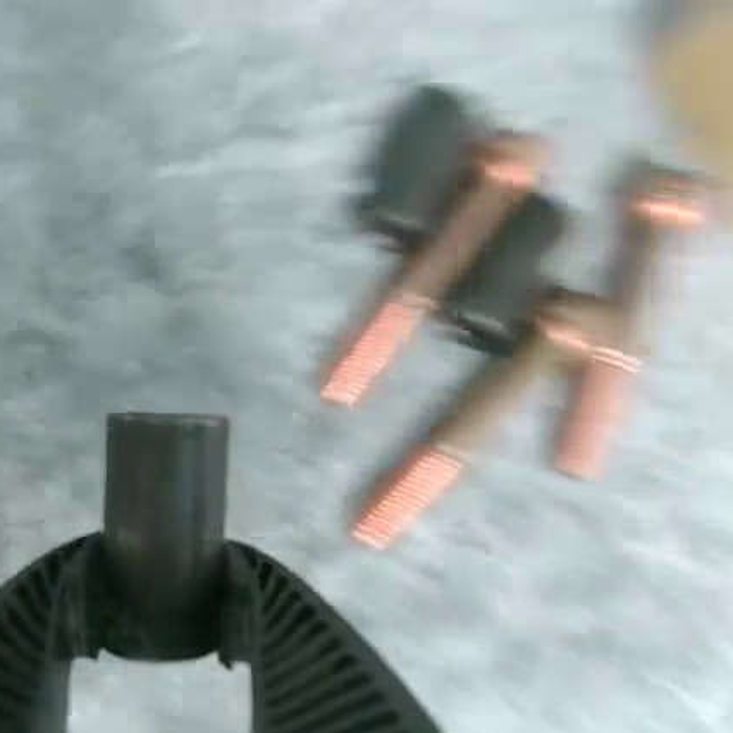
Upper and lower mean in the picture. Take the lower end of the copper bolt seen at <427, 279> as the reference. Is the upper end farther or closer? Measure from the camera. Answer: farther
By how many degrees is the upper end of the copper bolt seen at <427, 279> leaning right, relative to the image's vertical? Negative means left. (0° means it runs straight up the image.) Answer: 38
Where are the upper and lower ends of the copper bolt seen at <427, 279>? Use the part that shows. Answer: <538, 139> and <330, 403>
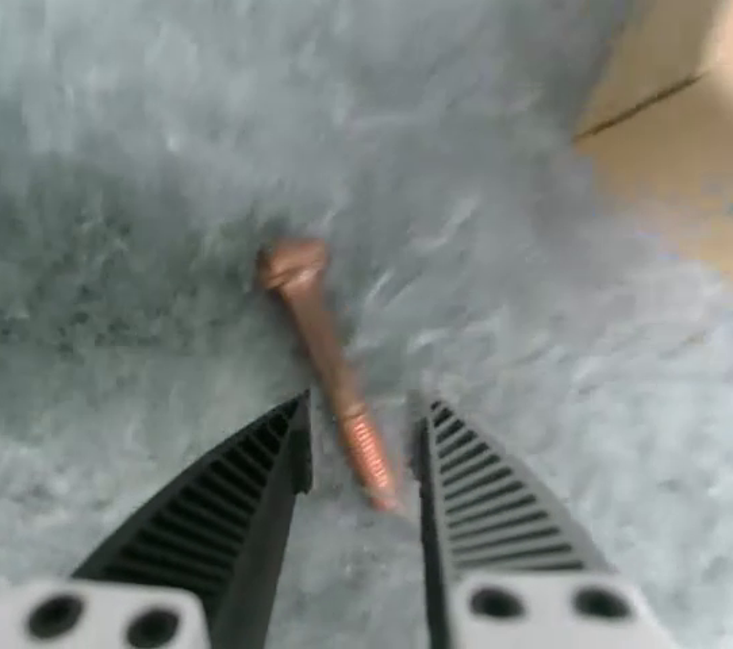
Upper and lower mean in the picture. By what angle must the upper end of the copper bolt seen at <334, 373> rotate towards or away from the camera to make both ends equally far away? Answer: turn it 6 degrees away from the camera
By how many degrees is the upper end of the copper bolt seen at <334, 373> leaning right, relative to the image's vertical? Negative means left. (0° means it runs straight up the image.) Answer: -22
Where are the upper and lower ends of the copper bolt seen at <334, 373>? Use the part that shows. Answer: <280, 239> and <391, 513>
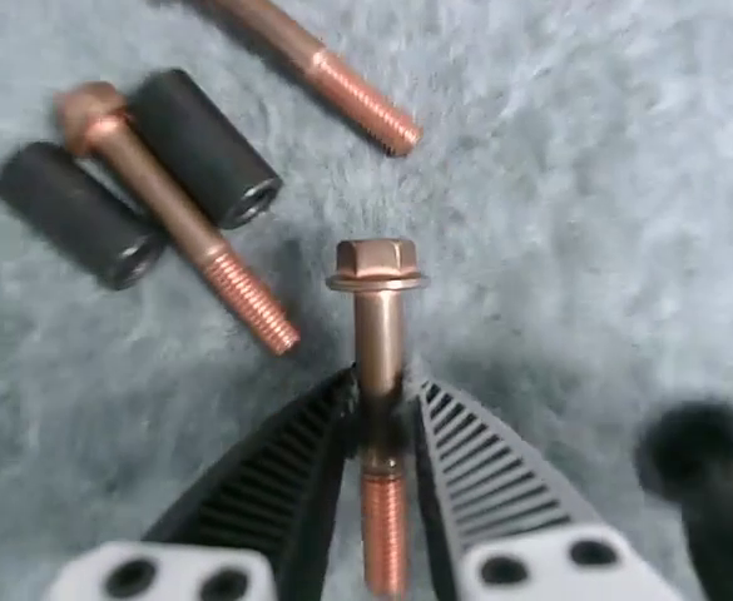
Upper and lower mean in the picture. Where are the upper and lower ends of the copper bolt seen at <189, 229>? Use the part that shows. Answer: <67, 90> and <292, 346>
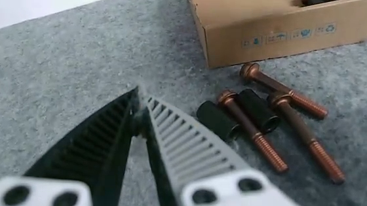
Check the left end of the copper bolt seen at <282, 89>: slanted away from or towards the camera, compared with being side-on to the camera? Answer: away
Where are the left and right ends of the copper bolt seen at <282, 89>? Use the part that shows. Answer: <242, 66> and <326, 115>
